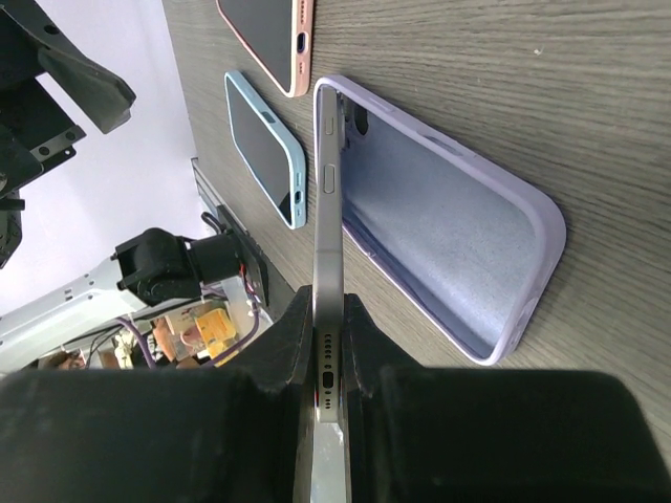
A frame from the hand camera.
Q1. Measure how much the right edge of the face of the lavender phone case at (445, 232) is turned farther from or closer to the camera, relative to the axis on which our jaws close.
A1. 62 degrees closer to the camera

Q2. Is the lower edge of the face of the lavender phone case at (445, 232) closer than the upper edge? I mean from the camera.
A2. no

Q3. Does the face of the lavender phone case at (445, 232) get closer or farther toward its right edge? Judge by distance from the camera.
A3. closer

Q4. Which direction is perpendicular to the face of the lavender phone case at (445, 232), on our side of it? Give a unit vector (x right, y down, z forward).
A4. x=-0.88, y=0.29, z=-0.37

